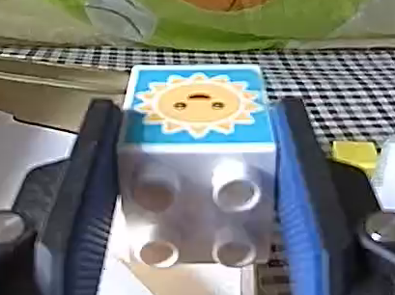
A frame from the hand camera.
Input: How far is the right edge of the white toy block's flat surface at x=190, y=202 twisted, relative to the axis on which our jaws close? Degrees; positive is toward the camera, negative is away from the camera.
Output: 3
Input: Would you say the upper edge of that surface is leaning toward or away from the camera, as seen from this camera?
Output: Toward the camera
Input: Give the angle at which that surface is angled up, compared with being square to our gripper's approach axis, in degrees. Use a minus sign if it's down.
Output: 2
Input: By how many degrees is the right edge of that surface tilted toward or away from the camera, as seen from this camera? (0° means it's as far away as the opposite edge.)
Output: Toward the camera by 3 deg
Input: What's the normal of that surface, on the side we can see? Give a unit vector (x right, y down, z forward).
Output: [-0.03, 0.52, -0.85]
